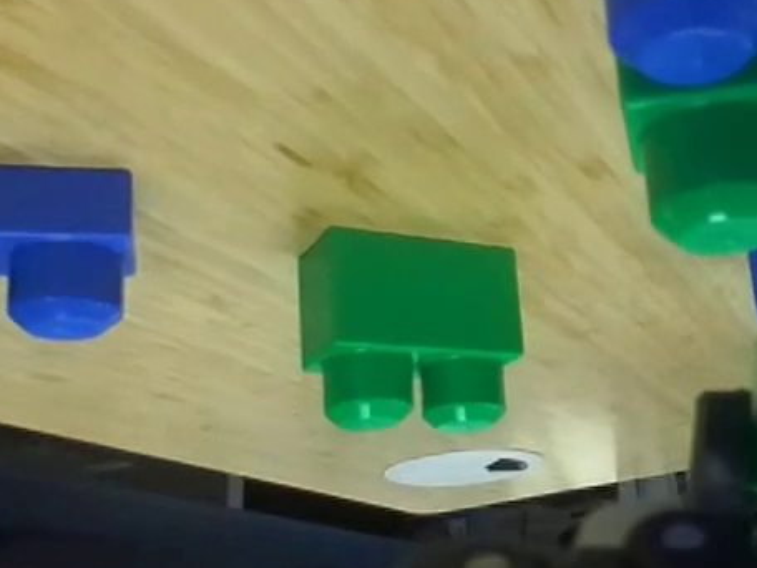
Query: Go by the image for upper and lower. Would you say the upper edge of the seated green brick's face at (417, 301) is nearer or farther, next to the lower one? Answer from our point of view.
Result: farther
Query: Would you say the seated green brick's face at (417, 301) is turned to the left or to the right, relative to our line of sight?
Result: right
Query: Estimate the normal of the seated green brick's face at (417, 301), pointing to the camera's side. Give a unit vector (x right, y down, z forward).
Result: (0.33, -0.29, -0.90)
